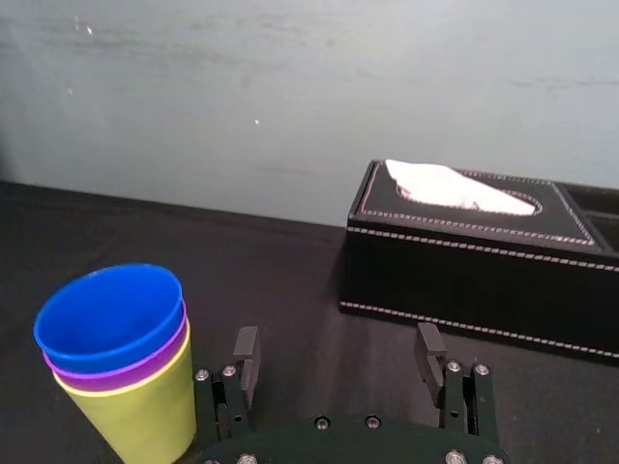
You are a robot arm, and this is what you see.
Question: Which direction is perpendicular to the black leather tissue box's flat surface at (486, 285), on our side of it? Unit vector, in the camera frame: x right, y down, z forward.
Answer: x=-0.27, y=0.51, z=-0.82

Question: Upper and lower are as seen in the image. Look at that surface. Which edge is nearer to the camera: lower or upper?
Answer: the upper edge

